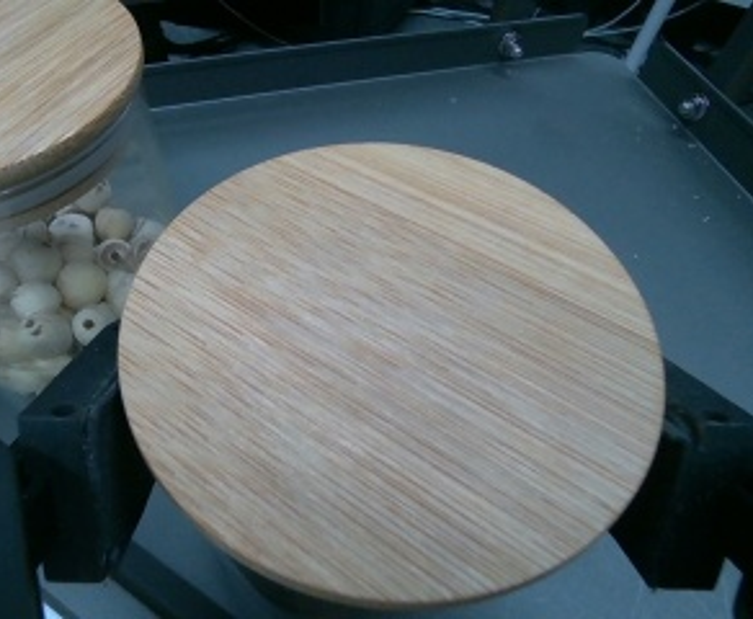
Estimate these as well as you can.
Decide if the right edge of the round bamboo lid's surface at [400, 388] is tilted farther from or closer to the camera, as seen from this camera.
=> Farther from the camera.
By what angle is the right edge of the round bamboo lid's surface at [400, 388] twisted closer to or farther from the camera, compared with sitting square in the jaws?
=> Closer to the camera by 1°.
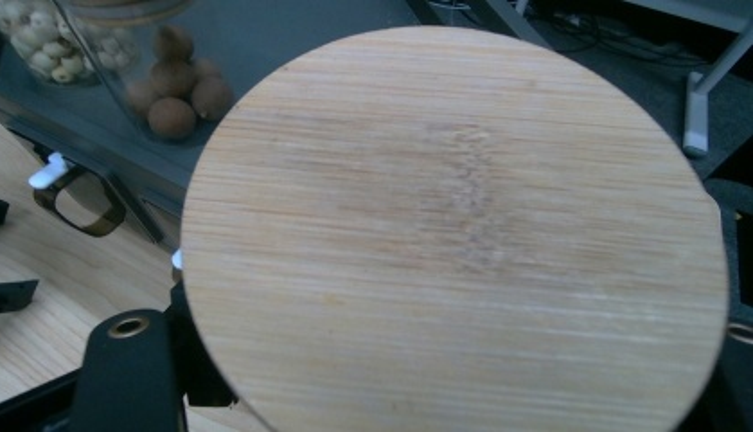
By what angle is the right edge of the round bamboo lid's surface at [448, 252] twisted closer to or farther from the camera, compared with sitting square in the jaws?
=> Closer to the camera by 2°.
